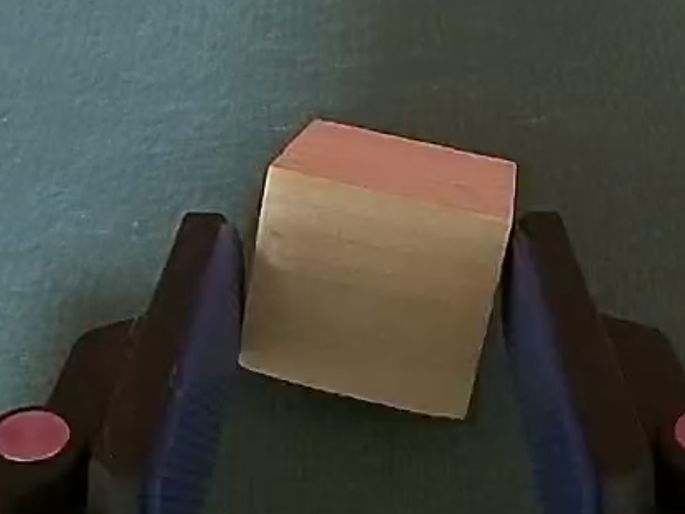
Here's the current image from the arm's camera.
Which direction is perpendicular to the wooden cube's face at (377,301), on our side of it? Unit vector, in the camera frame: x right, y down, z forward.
[-0.18, 0.46, -0.87]

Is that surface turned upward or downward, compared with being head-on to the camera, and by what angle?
down by 31°

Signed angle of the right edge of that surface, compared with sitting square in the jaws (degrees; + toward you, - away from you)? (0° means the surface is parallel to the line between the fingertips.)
9

